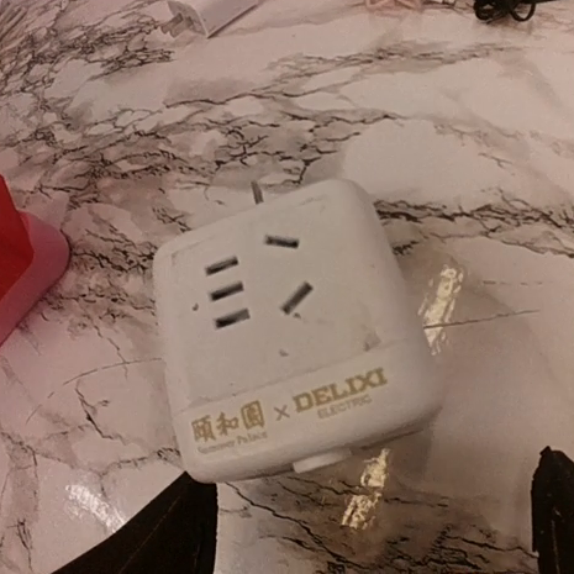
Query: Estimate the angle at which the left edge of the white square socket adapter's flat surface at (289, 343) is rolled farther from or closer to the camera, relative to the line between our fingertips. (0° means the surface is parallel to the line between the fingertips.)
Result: 9° farther.
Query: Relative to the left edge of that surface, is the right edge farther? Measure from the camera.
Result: No.
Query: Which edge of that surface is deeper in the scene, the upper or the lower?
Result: Upper.
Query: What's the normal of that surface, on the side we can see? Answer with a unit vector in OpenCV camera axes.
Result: (-0.32, -0.36, -0.88)
